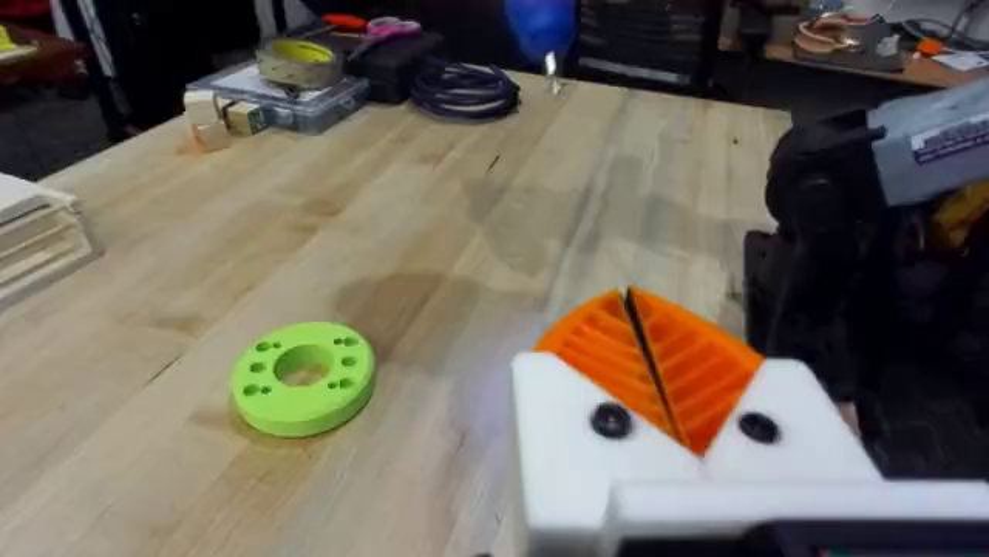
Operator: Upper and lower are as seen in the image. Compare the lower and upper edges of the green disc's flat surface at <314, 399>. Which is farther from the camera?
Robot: upper
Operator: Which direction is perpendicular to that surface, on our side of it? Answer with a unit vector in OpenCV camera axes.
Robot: [0.04, -0.80, -0.60]
